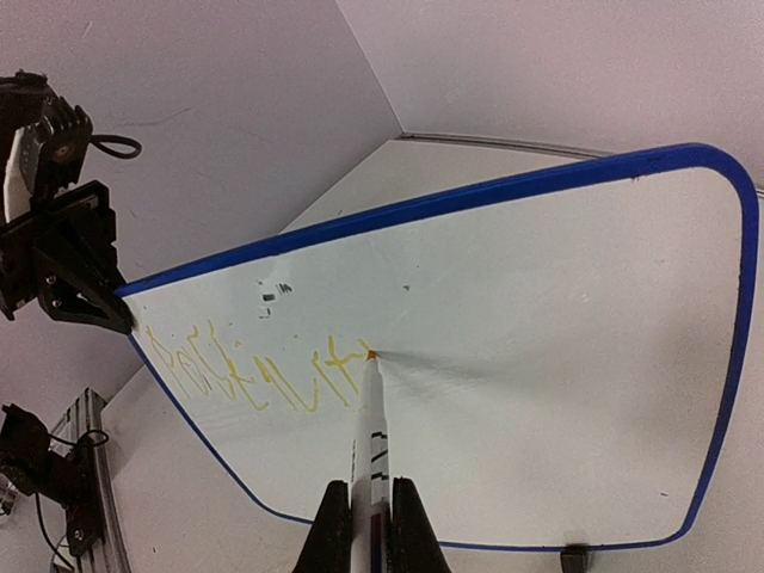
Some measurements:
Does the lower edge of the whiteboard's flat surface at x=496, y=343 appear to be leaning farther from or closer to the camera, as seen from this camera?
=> farther
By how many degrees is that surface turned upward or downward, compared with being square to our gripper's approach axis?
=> 6 degrees down
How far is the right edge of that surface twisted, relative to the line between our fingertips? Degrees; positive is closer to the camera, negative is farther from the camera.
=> 21
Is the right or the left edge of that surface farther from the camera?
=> left
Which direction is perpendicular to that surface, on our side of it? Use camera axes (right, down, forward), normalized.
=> [-0.34, 0.50, -0.80]
